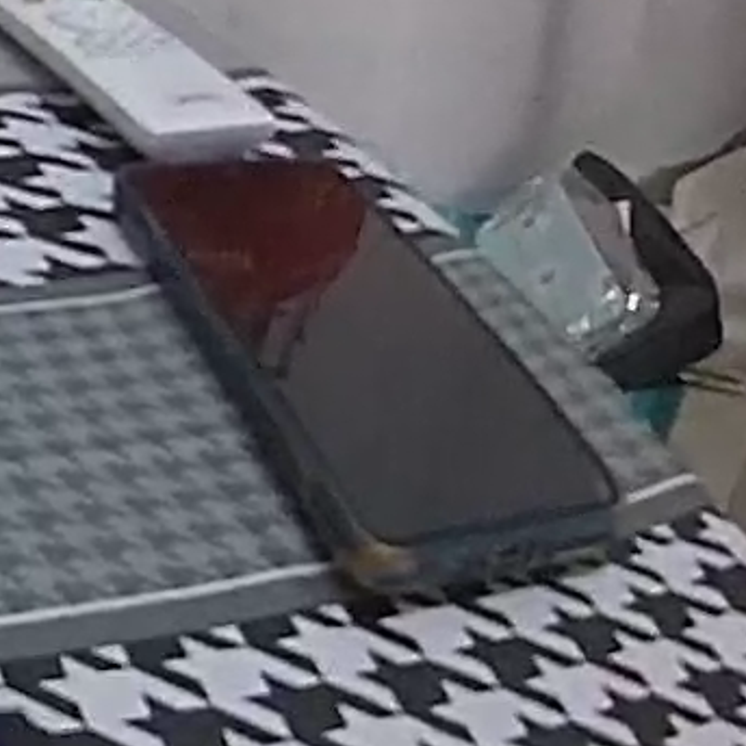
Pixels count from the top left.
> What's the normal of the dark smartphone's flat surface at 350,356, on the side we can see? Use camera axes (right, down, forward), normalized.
[0.23, -0.83, -0.51]
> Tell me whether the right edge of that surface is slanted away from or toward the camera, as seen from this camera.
away from the camera
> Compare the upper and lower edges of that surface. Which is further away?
the upper edge
